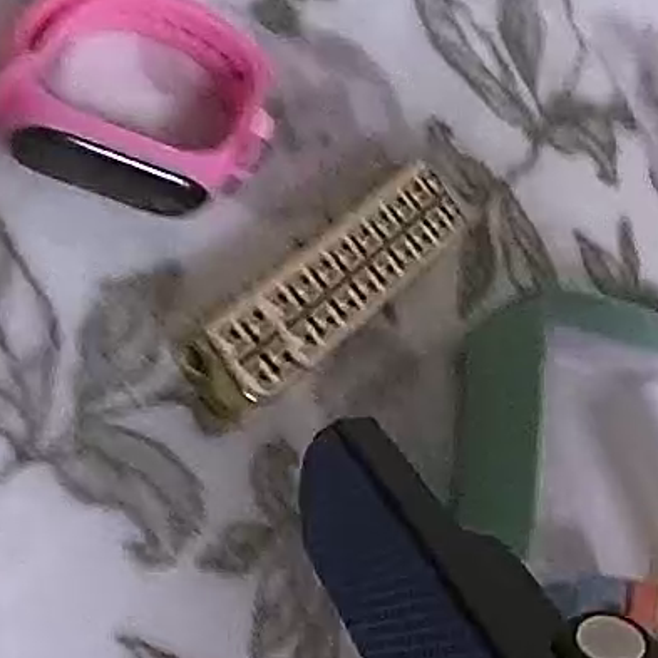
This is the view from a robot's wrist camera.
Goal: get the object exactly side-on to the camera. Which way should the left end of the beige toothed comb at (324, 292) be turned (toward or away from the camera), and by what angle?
Turn it away from the camera by 38°.
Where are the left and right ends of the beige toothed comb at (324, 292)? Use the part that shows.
(195, 400) and (448, 180)
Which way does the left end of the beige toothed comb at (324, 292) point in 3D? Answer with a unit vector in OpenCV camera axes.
(-0.61, 0.53, -0.58)
